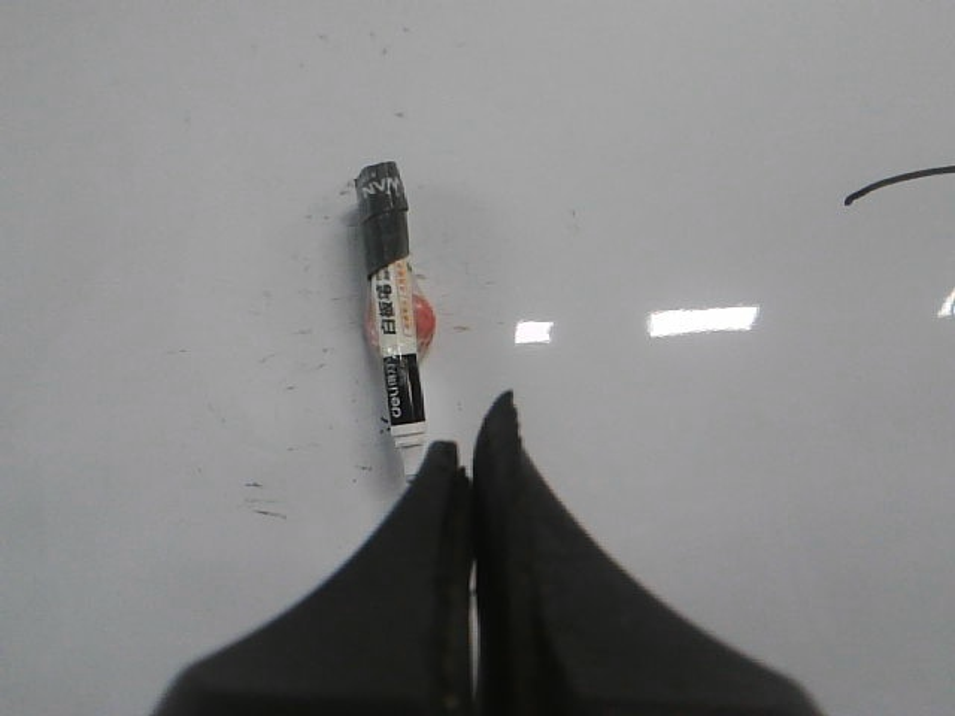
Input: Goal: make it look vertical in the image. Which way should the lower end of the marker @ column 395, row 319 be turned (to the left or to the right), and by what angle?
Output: Turn it 7° left.
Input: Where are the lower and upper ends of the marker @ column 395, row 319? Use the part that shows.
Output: column 413, row 473 and column 377, row 163
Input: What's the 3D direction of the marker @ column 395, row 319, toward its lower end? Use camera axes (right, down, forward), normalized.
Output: x=0.12, y=0.99, z=-0.03
